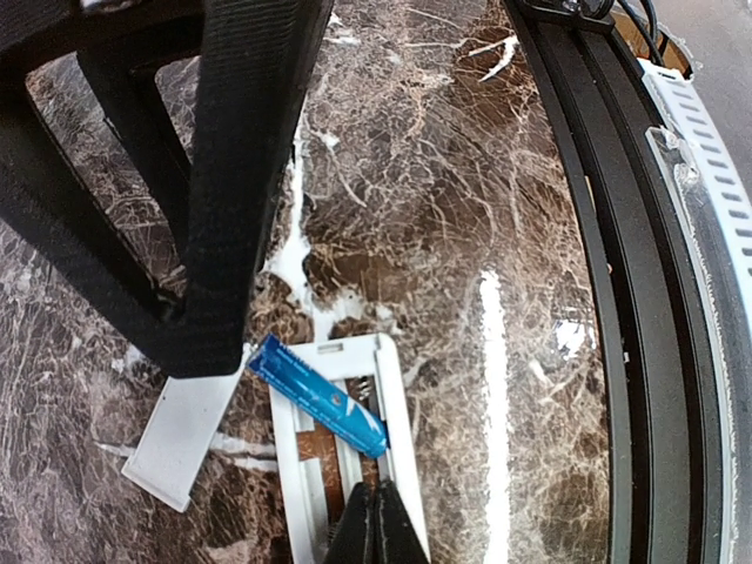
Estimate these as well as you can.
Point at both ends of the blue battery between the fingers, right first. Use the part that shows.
385,449 and 258,347
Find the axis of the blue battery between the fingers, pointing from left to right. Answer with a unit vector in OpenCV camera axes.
(0.75, 0.66, 0.10)
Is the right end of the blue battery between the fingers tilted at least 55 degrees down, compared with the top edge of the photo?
No.
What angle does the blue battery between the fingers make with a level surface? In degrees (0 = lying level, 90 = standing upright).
20 degrees.
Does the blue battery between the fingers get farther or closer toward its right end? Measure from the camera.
Farther.
